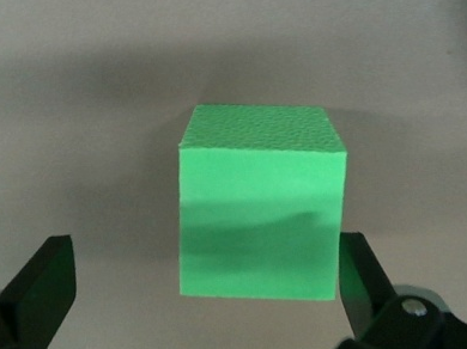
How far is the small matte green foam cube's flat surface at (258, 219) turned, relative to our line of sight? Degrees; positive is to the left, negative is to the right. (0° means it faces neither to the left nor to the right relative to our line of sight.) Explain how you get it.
Normal (right, down, forward): x=-0.07, y=0.35, z=-0.93
Result: 1
